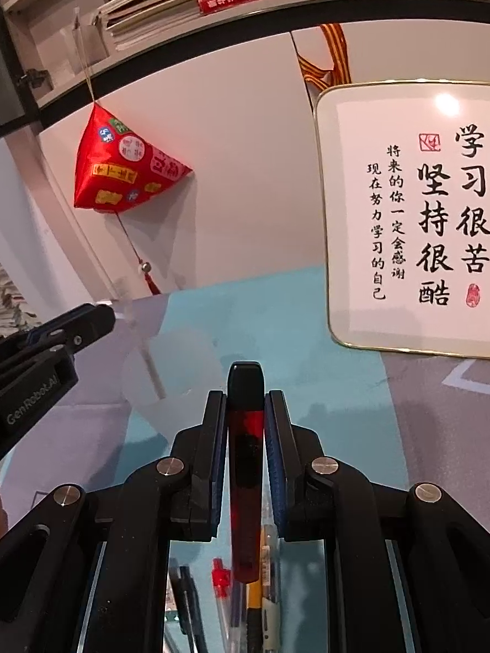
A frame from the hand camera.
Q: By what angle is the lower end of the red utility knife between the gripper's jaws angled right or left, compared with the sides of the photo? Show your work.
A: Ends: lower (246, 583); upper (245, 362)
Result: 0°
